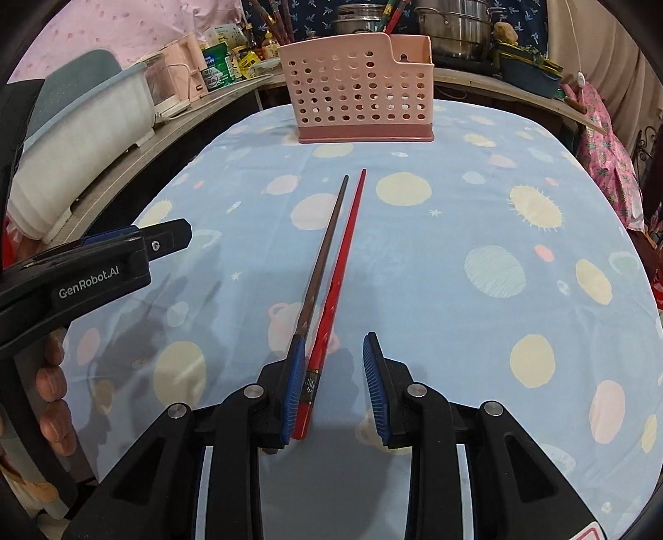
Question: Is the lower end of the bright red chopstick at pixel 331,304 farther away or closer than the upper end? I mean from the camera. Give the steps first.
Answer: Ends: lower 297,439; upper 364,169
Axis, upper to lower (right, down, forward): x=-0.21, y=0.78, z=-0.58
Result: Closer.

